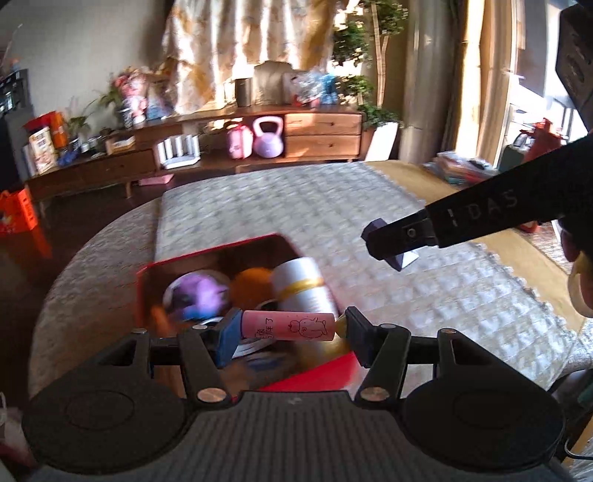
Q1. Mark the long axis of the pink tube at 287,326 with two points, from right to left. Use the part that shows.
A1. 335,328 and 240,322

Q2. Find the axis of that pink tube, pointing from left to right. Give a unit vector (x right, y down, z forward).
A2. (1.00, 0.05, -0.01)

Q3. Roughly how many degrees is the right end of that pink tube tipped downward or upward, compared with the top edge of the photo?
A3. downward by 3 degrees

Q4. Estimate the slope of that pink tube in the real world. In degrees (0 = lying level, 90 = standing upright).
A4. 2 degrees

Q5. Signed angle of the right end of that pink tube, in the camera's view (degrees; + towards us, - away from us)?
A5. 2

